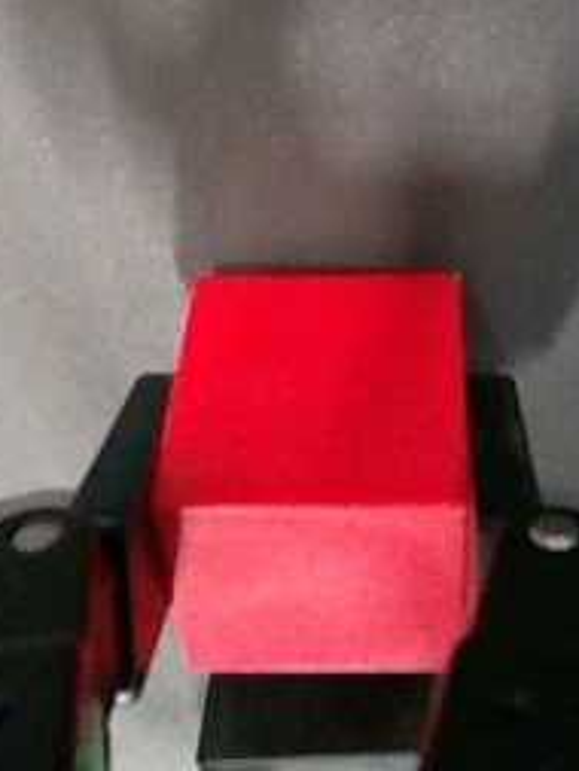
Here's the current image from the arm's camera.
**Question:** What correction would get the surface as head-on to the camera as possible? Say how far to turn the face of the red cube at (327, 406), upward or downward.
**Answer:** Turn it 37 degrees down

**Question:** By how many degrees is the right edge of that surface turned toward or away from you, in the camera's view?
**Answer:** 1 degree toward

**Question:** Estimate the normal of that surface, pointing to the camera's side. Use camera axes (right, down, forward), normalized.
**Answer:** (-0.04, -0.62, -0.79)

